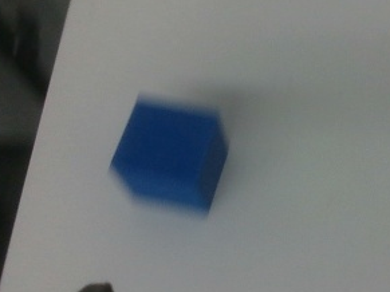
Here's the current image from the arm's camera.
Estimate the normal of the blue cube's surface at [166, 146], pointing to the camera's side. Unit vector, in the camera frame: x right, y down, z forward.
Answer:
x=-0.22, y=-0.48, z=-0.85
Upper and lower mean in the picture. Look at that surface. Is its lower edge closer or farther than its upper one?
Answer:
Closer
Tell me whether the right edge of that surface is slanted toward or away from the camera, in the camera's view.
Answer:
Toward
